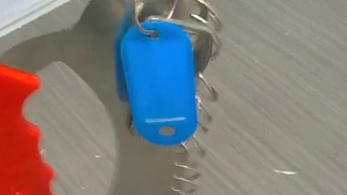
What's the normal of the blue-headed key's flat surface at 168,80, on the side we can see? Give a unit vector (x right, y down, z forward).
x=0.42, y=0.37, z=-0.83

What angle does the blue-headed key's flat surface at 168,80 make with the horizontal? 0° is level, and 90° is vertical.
67 deg

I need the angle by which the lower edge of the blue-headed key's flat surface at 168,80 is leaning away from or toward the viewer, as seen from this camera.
22 deg away

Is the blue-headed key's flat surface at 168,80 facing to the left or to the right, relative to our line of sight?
Right

